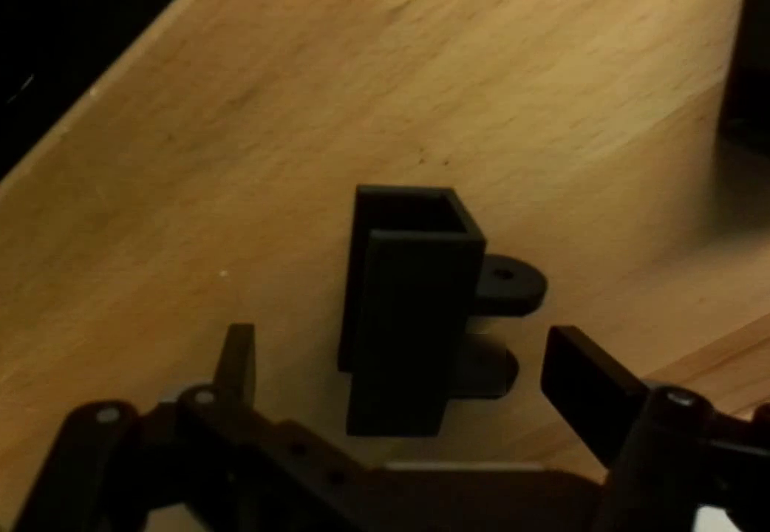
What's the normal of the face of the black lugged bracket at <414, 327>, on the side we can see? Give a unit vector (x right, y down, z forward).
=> [0.15, 0.50, -0.85]
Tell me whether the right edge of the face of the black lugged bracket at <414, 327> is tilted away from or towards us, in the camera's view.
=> Away from us
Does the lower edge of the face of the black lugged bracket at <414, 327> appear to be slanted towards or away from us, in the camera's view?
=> Away from us
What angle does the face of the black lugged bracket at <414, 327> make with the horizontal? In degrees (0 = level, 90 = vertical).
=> 1 degree
